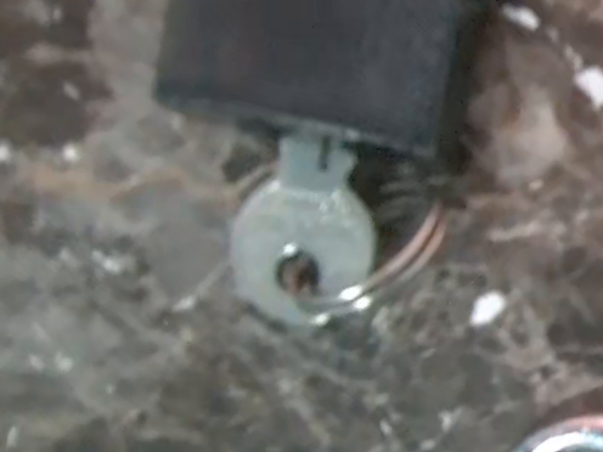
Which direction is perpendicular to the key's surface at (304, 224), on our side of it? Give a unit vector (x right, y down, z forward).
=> x=-0.52, y=-0.10, z=-0.85
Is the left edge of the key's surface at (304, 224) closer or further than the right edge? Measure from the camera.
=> further
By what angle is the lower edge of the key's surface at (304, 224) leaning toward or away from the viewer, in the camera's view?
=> toward by 7°
